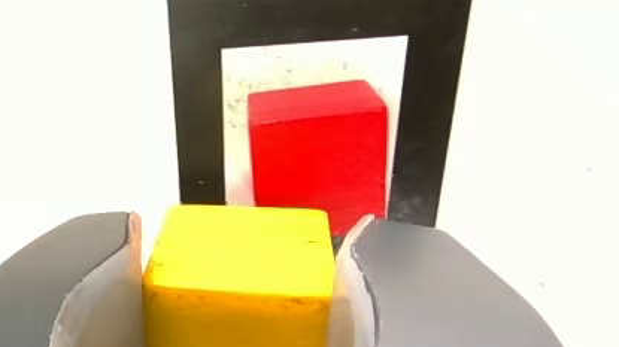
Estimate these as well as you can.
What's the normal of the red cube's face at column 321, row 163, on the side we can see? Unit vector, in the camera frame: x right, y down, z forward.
[0.12, 0.30, -0.95]

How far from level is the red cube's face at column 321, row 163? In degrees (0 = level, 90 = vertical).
3°

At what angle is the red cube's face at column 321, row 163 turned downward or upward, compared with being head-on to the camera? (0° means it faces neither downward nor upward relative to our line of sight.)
downward by 17°

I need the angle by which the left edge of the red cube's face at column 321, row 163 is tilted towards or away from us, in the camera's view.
towards us by 8°

